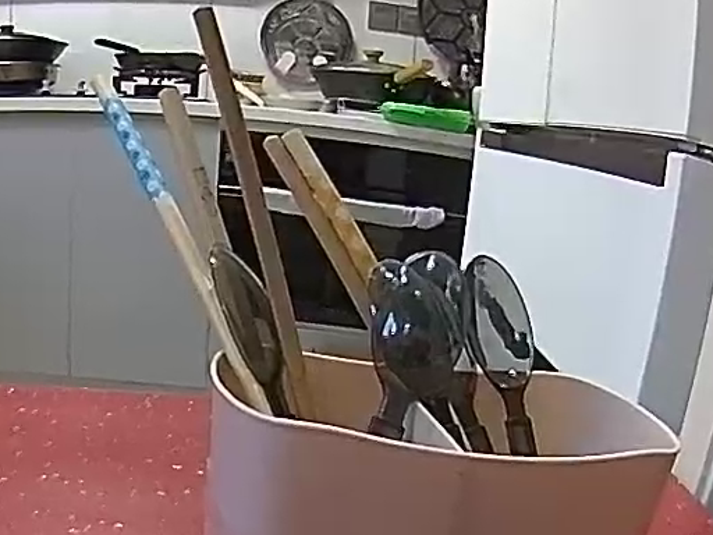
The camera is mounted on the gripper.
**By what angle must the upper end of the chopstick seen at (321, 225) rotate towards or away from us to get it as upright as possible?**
turn it towards us by 21 deg

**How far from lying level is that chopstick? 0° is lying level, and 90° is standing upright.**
51 deg

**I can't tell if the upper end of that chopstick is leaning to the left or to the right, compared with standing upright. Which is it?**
left

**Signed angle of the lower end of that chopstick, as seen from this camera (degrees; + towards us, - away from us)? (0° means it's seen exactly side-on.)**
12

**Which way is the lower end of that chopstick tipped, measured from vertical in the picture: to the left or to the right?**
right

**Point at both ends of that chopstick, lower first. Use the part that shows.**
(369, 315) and (270, 136)

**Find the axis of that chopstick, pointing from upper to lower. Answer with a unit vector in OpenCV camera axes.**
x=0.45, y=0.88, z=-0.15

